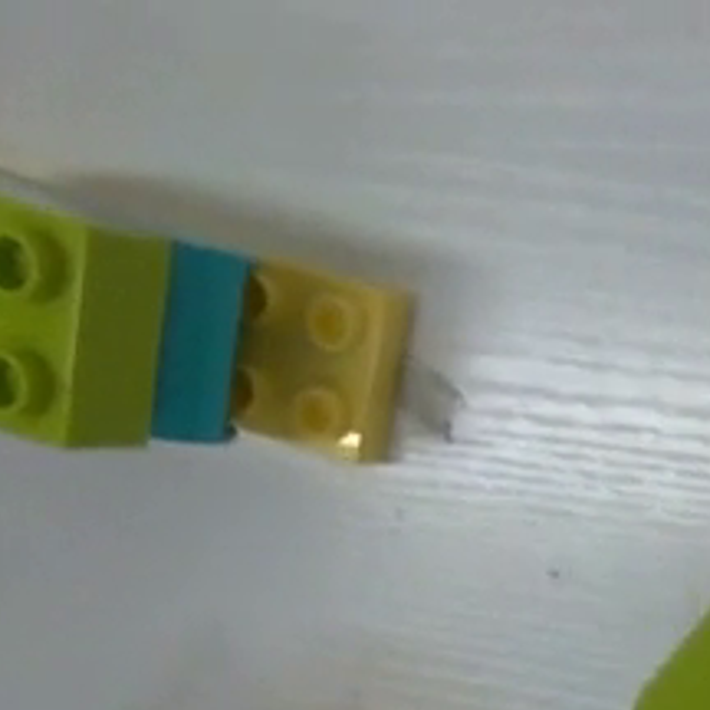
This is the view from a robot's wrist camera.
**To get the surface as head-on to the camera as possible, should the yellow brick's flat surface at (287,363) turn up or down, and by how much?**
turn it up by 1 deg

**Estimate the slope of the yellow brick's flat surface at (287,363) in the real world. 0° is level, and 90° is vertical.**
12 deg

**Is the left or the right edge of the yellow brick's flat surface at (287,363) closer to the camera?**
right

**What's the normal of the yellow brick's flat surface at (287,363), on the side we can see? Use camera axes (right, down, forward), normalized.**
x=-0.27, y=0.01, z=-0.96

